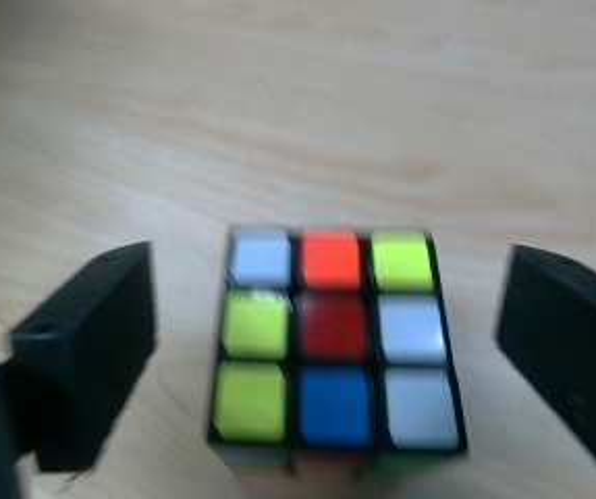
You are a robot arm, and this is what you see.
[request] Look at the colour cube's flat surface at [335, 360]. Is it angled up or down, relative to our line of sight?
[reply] up
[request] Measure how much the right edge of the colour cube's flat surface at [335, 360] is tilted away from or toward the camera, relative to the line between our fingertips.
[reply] toward the camera by 4 degrees
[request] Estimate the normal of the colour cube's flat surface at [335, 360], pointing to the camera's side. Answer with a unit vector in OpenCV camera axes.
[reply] (-0.03, -0.53, -0.85)
